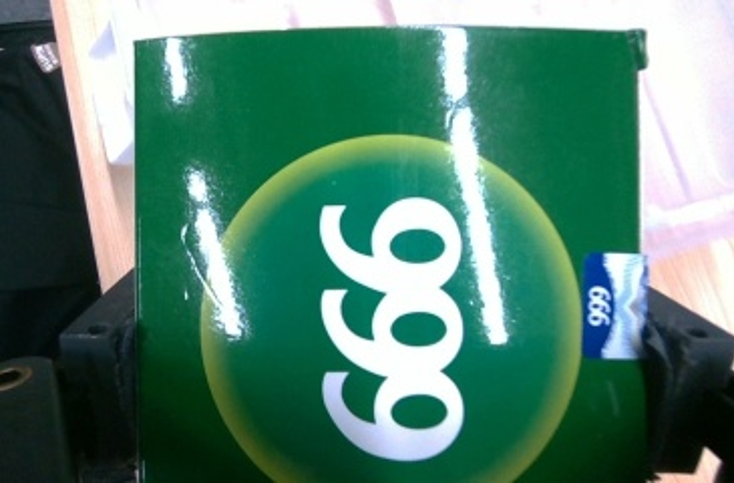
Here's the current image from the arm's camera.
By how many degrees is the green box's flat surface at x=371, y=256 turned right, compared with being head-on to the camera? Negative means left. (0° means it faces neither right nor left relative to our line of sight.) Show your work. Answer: Normal (right, down, forward): x=0.08, y=0.02, z=-1.00
Result: 5
